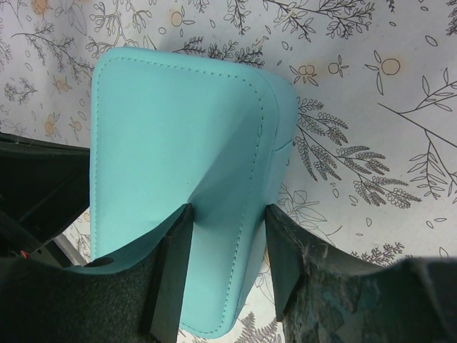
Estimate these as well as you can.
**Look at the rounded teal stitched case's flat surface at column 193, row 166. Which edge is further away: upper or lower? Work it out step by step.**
Normal (right, down, forward): (-0.38, 0.22, -0.90)
Result: lower

